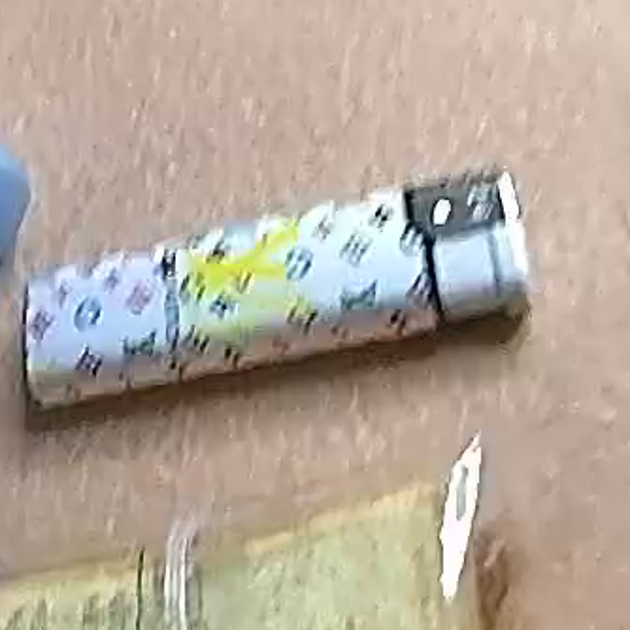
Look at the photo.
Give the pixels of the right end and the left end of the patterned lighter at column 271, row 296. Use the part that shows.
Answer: column 530, row 243 and column 14, row 355
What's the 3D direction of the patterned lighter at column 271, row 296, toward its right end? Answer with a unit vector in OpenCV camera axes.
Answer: (0.96, -0.20, -0.22)
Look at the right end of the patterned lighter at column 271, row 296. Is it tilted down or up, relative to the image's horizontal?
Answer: Up
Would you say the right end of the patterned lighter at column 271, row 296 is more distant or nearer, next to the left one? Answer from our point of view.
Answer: Nearer
